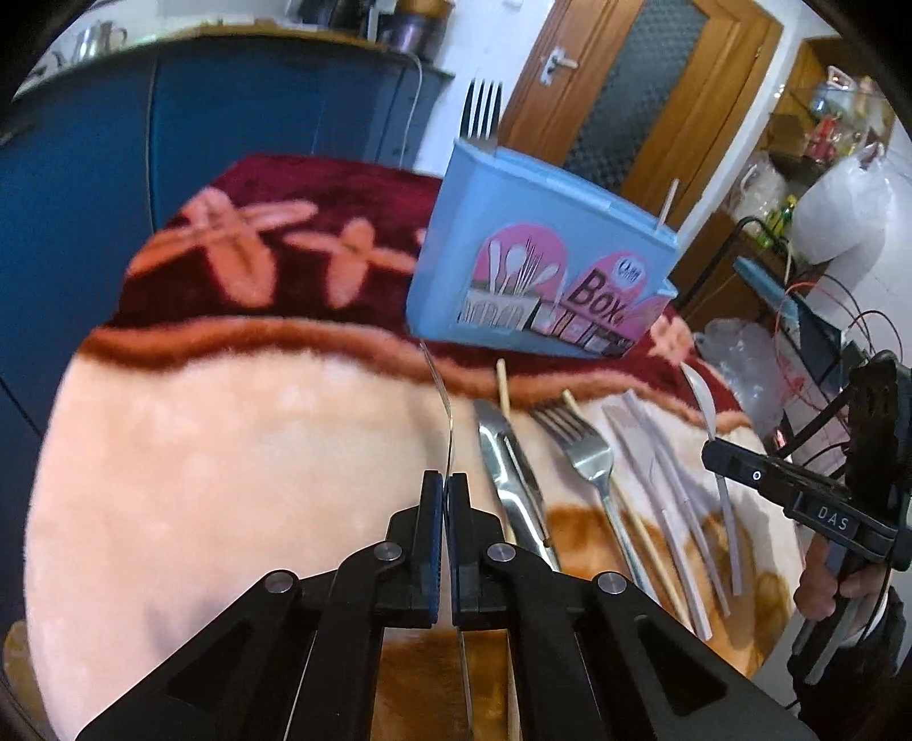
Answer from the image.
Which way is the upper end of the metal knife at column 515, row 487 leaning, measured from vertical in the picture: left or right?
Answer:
Left
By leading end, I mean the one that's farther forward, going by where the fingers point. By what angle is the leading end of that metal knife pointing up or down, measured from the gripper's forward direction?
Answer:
Up by 39 degrees
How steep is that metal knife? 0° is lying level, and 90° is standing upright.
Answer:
2 degrees
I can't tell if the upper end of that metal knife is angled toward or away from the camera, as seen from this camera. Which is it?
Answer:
Away
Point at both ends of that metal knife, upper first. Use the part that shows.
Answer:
column 480, row 398 and column 548, row 575
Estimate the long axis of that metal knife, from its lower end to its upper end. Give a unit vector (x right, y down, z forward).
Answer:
x=-0.28, y=-0.75, z=0.60
